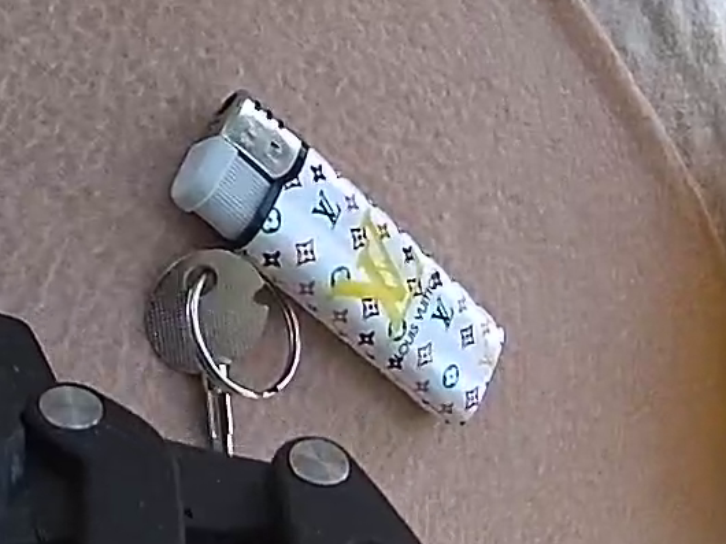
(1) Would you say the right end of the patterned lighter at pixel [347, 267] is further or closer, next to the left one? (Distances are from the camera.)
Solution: Further
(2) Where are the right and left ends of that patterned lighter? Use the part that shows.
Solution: [480, 407] and [202, 132]
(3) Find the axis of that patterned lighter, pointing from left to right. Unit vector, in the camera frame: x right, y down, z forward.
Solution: (0.64, 0.59, 0.49)
